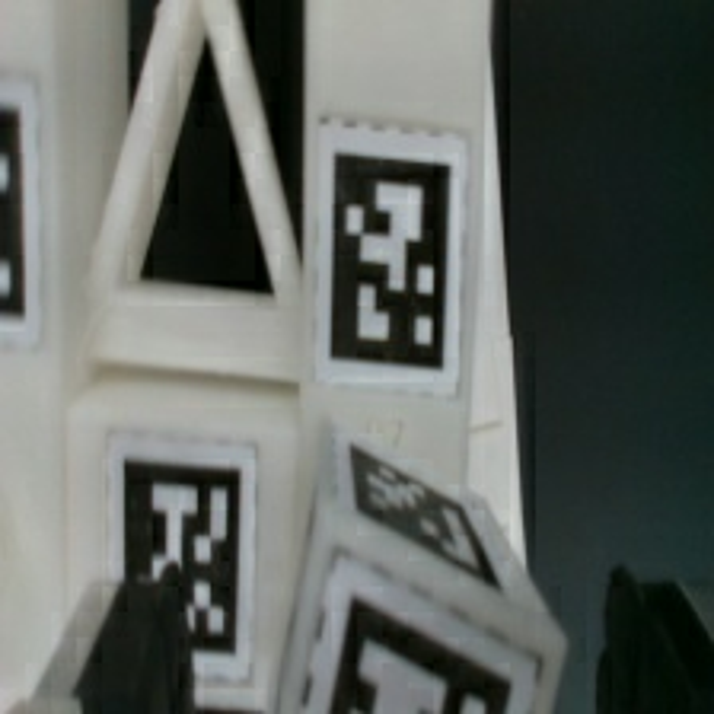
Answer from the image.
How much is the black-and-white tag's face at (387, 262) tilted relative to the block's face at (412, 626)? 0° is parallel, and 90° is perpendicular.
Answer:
2 degrees
